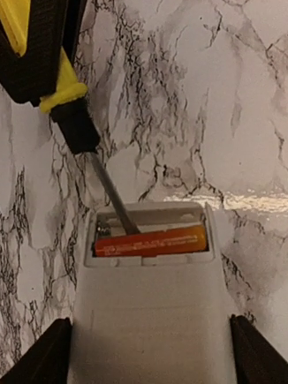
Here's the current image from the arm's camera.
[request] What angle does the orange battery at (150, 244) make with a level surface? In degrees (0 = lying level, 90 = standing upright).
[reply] 26 deg
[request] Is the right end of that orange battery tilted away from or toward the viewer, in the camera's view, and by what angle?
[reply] 5 deg toward
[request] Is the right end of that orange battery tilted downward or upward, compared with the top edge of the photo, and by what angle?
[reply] 6 deg up
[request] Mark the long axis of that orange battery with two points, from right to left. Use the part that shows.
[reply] (206, 237) and (94, 249)
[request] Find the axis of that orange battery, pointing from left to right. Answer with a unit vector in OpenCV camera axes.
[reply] x=0.99, y=-0.12, z=-0.08
